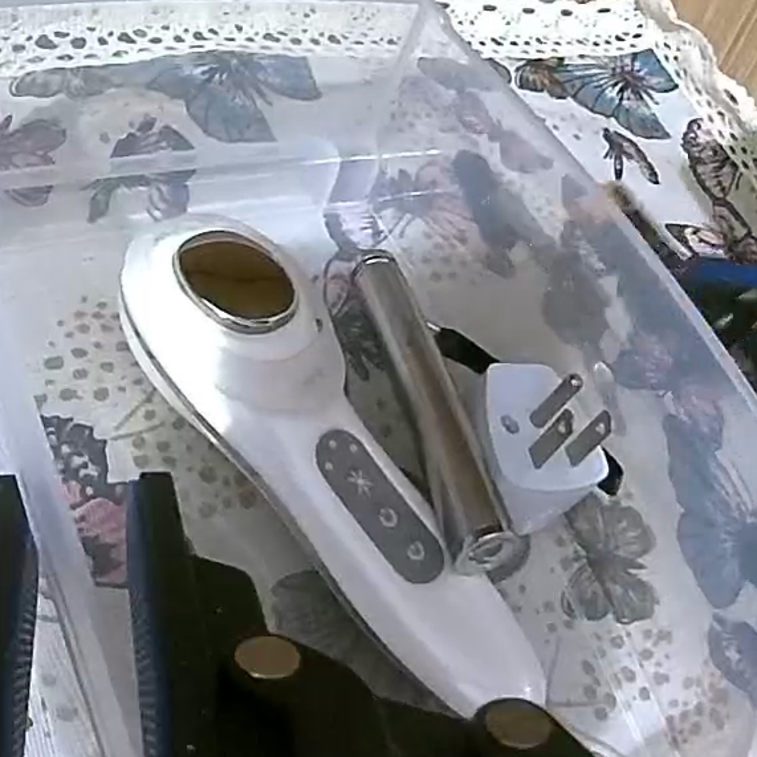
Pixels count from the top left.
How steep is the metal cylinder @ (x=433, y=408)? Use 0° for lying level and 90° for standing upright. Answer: 8 degrees.
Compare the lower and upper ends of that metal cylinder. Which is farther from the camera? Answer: The upper end.
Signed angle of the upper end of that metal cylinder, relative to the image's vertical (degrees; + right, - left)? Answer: -21
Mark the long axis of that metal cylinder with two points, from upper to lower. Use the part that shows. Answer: (x=369, y=252) and (x=489, y=567)
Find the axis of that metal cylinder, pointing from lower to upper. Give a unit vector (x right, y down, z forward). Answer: x=-0.27, y=-0.75, z=0.60
